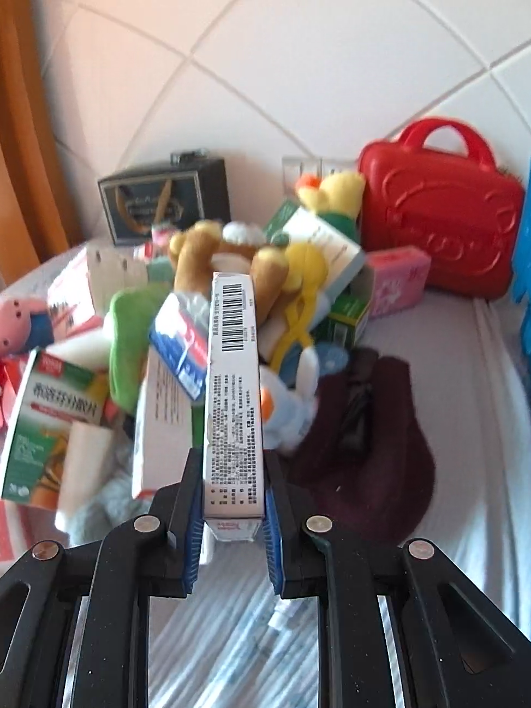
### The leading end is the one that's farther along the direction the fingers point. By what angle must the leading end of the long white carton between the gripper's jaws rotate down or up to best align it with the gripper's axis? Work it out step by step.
Ends: upper column 234, row 273; lower column 232, row 540
Axis, lower to upper (right, down, forward): (-0.05, -0.76, 0.65)
Fingers: (-0.10, -0.21, 0.97)
Result: Turn it 37 degrees down.

